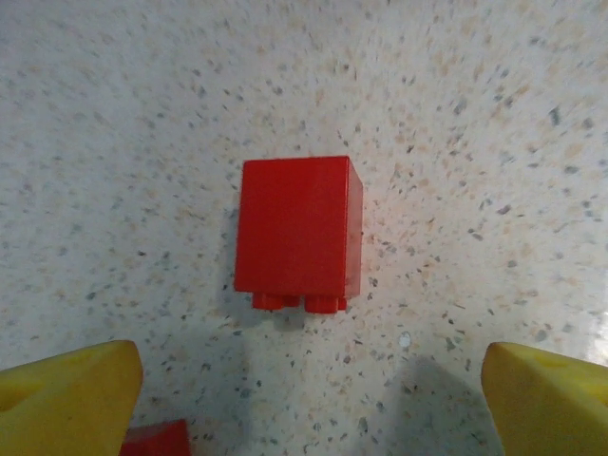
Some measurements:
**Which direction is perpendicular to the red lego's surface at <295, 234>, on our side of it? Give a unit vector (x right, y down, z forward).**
(-0.26, -0.13, -0.96)

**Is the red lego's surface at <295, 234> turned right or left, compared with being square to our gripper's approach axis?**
left

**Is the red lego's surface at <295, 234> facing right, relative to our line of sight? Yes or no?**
no

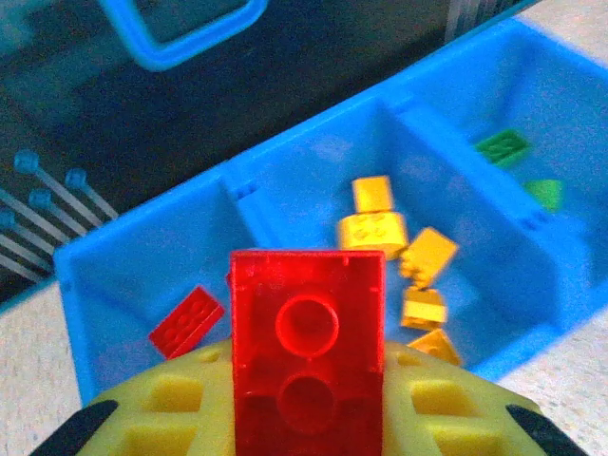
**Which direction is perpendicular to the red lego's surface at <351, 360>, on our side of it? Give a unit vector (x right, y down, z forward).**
(-0.07, -0.14, -0.99)

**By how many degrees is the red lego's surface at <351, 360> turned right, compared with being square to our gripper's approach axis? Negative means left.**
-4

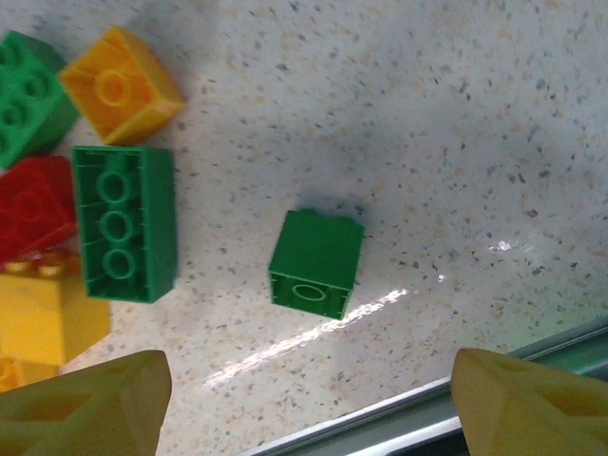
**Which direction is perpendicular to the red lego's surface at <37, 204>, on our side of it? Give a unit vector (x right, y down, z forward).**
(-0.12, 0.14, -0.98)

